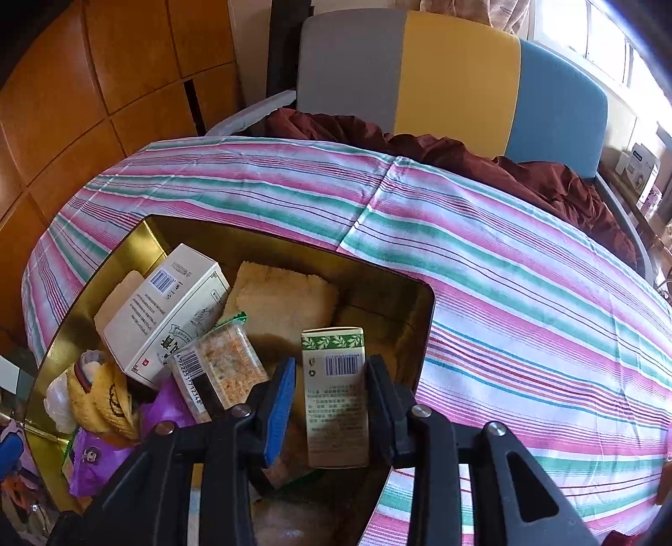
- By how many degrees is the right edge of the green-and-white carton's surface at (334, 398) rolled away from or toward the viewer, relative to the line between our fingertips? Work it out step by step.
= Normal (right, down, forward): x=-0.02, y=-0.21, z=-0.98
Line between the fingertips: x=1.00, y=0.00, z=0.03
Result: 3° toward.
